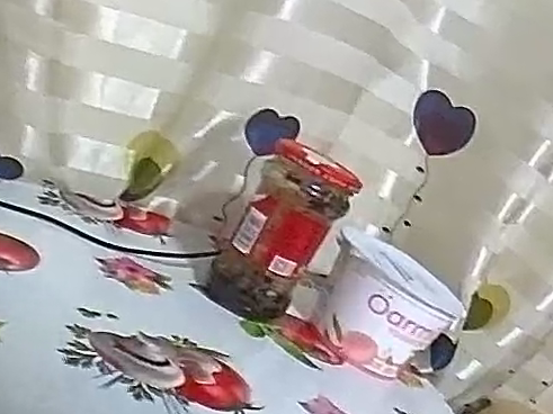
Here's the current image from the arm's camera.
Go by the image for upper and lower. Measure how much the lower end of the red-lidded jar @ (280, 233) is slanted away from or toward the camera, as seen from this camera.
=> Away from the camera by 14°
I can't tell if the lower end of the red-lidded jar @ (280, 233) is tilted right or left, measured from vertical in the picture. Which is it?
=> Left
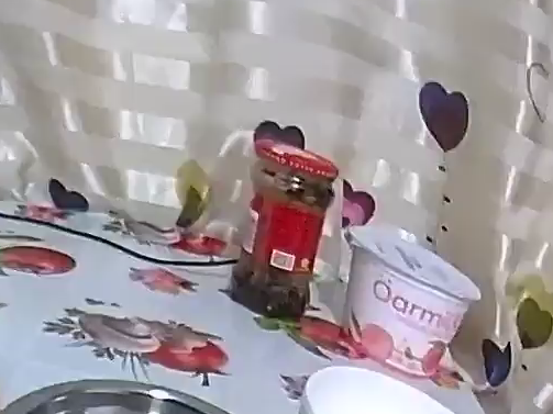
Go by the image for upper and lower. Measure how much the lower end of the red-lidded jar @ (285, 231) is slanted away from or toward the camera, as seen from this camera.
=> Away from the camera by 15°
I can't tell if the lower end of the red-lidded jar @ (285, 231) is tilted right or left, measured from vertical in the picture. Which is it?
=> Left
